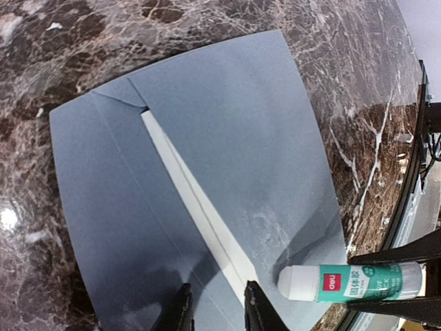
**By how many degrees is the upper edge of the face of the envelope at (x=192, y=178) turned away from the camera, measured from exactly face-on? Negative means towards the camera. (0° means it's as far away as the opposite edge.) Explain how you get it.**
Normal (right, down, forward): [0.52, 0.03, -0.86]
Result: -5

